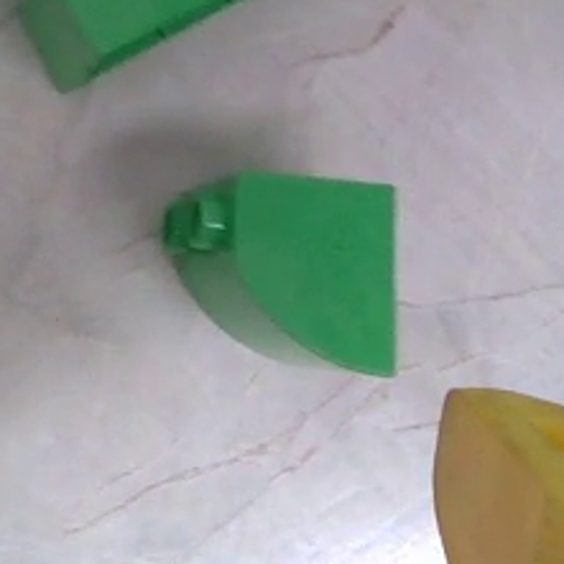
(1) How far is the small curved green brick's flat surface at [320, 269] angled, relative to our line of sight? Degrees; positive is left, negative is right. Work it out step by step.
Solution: Normal (right, down, forward): (0.38, -0.02, -0.93)
Result: -24
